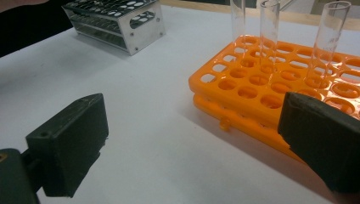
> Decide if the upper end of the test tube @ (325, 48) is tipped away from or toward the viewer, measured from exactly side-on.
Toward.
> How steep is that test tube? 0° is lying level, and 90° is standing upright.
82°.
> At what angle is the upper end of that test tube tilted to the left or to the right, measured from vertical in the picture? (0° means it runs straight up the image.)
17° right.
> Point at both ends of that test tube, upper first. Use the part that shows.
(339, 1) and (313, 87)
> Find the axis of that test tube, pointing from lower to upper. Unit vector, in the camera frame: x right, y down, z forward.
[-0.28, -0.67, -0.68]
